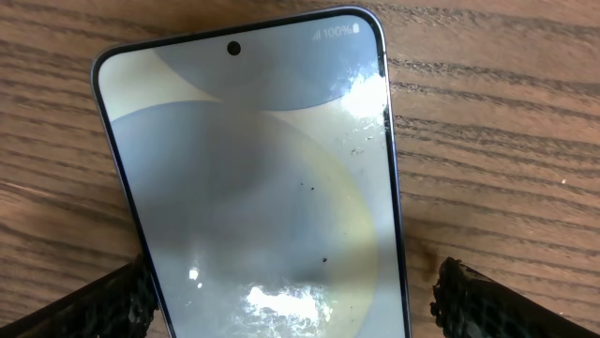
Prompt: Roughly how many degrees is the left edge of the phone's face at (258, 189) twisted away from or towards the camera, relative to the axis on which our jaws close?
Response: 3° towards

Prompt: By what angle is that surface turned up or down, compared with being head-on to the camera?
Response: 16° down

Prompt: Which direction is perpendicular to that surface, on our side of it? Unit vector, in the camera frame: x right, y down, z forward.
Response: (0.06, 0.22, -0.97)

